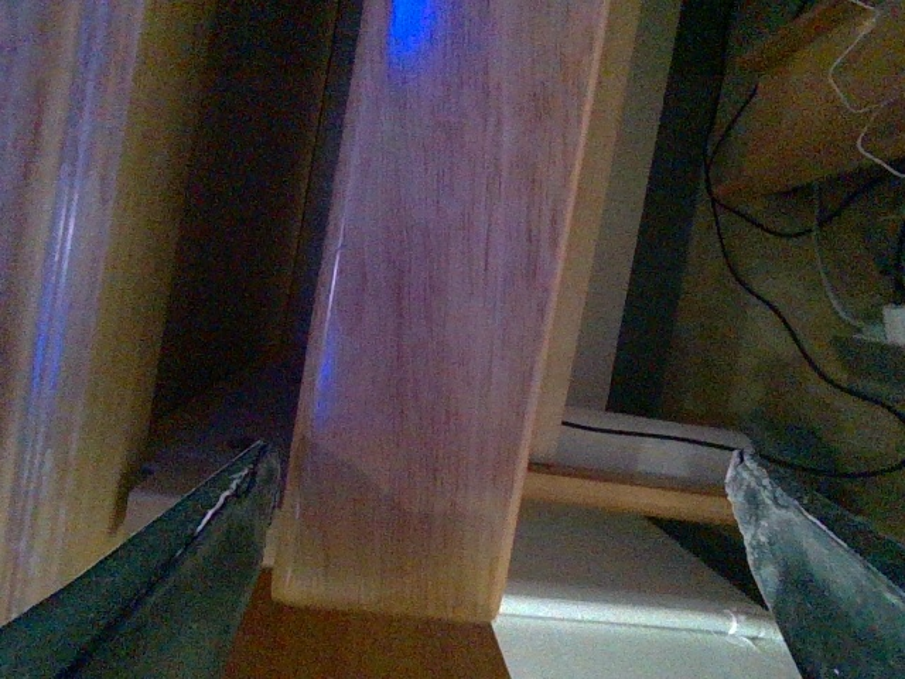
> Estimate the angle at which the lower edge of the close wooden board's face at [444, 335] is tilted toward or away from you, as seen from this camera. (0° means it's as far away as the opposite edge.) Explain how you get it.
Normal (right, down, forward): (0.04, 0.06, -1.00)
Result: away from me by 3°
